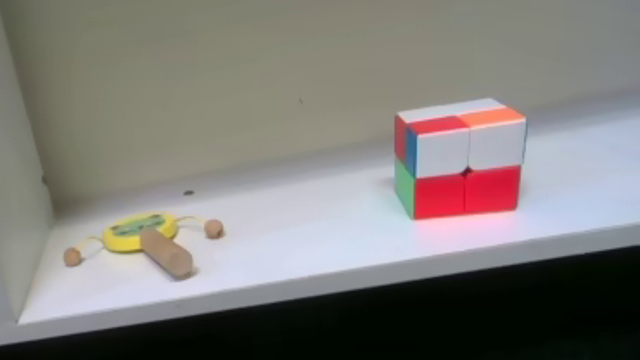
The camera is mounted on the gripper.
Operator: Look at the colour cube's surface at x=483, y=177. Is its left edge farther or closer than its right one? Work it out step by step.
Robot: Normal (right, down, forward): [0.11, 0.40, -0.91]
Result: Closer
